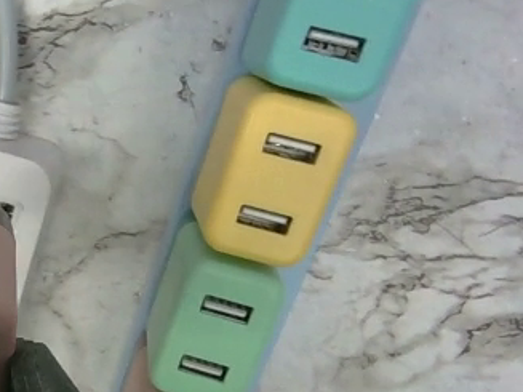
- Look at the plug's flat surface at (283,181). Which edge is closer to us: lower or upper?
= Upper.
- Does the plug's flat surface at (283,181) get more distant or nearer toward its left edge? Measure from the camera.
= Nearer.
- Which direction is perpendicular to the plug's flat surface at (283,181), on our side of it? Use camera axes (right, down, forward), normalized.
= [0.13, 0.25, -0.96]
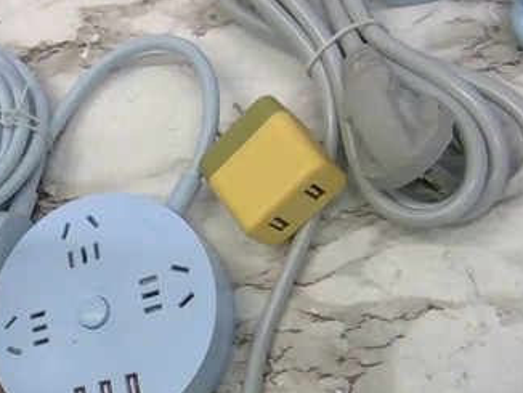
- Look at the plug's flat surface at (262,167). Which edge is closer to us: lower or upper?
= Lower.
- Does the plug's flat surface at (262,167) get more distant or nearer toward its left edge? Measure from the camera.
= More distant.
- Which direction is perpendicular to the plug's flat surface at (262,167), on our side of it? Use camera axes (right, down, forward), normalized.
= [-0.48, -0.29, -0.83]
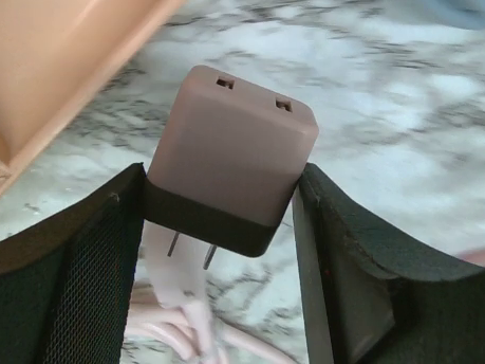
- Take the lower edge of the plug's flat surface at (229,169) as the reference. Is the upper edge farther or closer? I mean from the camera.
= Closer.
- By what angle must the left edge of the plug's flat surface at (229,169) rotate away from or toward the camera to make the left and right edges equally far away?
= Turn it 3 deg toward the camera.
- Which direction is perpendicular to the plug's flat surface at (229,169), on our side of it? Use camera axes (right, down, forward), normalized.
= [-0.03, 0.43, -0.90]
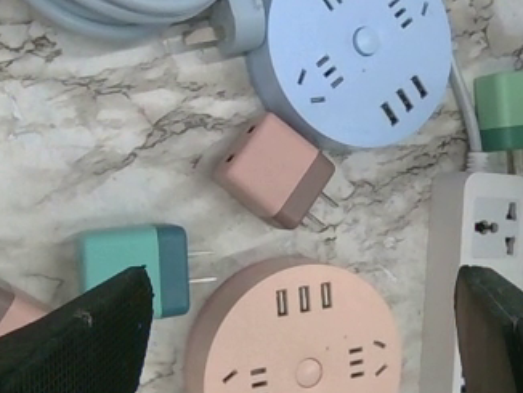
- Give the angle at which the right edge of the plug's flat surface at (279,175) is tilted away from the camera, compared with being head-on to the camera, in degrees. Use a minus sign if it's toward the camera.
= 21
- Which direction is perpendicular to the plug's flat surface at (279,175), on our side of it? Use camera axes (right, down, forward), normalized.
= [0.34, 0.02, -0.94]
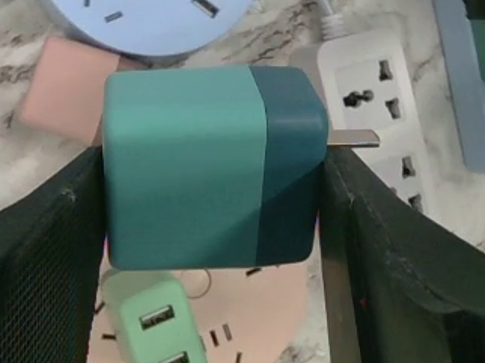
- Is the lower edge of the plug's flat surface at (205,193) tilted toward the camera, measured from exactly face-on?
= No.
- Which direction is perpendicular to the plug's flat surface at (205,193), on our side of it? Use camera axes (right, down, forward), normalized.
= [0.13, 0.53, -0.84]
